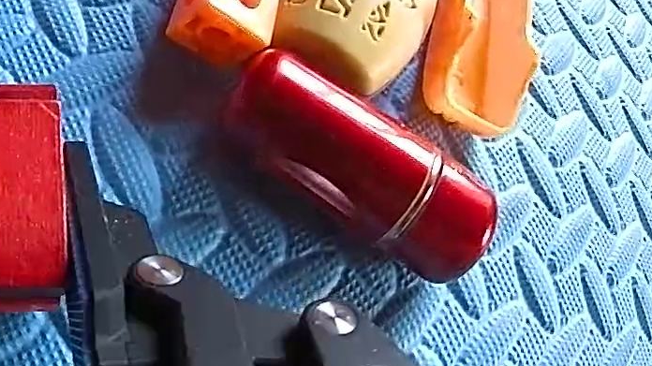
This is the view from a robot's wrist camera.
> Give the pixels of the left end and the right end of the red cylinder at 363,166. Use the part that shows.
238,79 and 483,254
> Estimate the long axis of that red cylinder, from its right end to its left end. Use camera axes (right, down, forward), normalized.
[-0.81, -0.57, -0.12]
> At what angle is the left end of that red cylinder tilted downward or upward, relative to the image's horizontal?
Upward by 35°.
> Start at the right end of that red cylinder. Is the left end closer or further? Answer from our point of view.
Closer.
